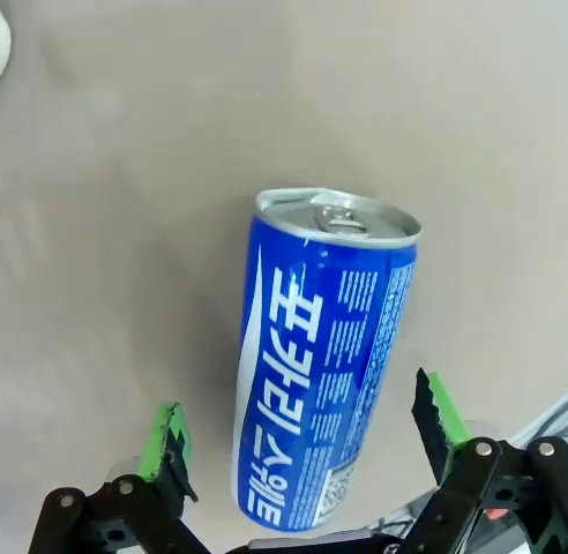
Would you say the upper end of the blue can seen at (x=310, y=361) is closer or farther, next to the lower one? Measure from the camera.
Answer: closer
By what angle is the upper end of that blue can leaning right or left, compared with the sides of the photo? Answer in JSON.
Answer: {"direction": "right", "degrees": 9}
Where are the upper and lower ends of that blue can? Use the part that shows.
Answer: (x=335, y=190) and (x=280, y=531)
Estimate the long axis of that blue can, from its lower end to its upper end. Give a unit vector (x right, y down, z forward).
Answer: x=0.10, y=-0.91, z=-0.39
